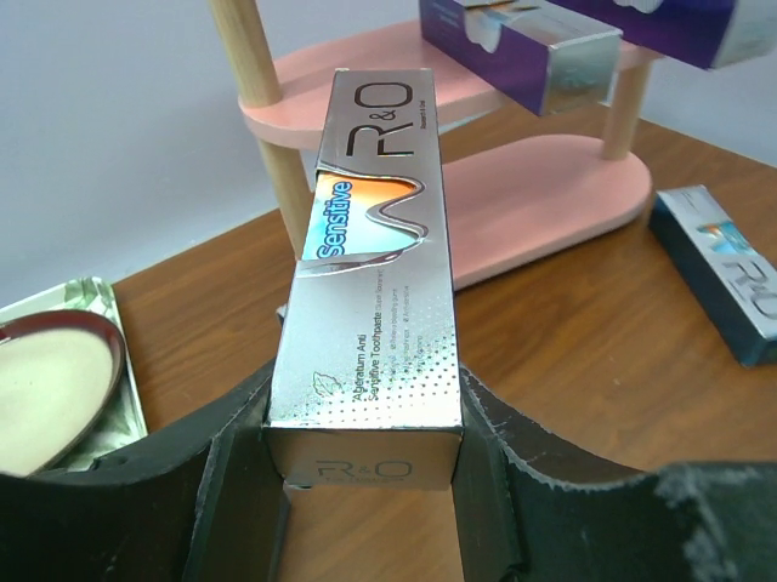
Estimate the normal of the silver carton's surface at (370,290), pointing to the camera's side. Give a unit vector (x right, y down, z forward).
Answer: [-0.04, -0.67, -0.74]
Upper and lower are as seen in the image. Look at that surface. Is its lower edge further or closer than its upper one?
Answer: Closer
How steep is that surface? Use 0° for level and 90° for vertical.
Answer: 6 degrees
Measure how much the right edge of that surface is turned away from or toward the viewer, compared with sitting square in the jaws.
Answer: Toward the viewer by 2 degrees
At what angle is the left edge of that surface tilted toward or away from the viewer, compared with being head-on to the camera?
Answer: Away from the viewer by 5 degrees
